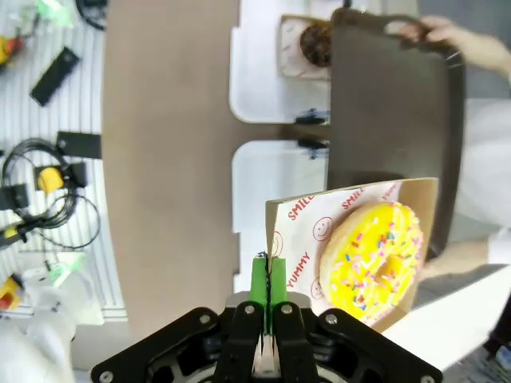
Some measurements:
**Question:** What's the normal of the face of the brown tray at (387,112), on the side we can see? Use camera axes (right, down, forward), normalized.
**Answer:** (0.30, 0.19, -0.93)

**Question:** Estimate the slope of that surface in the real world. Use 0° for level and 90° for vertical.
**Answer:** 3°

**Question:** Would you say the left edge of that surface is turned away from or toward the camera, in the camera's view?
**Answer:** toward

